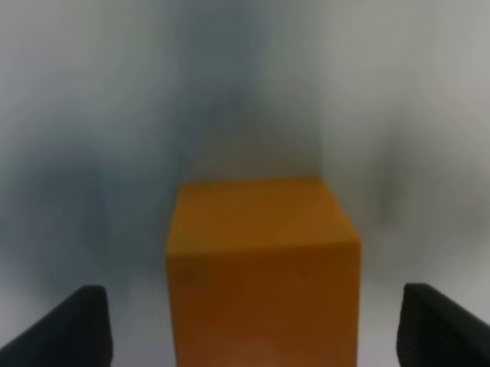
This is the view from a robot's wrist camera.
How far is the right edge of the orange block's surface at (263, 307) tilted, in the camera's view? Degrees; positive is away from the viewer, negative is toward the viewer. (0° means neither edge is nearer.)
6
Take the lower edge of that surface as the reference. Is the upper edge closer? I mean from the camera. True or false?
True
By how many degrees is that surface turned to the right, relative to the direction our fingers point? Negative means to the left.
3
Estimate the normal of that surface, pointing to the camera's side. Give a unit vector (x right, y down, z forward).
[0.05, 0.27, -0.96]
